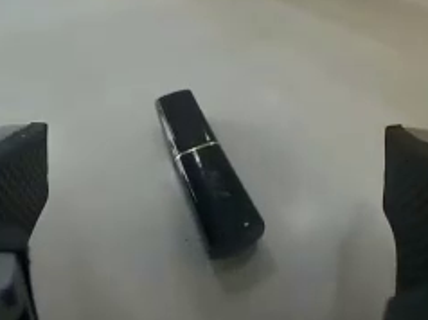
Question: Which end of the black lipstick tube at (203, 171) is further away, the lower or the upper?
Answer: the upper end

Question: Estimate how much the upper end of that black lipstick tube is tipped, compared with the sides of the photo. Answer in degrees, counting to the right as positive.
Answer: -25

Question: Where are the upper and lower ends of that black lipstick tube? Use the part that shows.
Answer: (169, 93) and (244, 253)

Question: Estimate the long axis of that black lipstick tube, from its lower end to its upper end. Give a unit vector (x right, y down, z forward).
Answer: [-0.40, -0.79, 0.46]

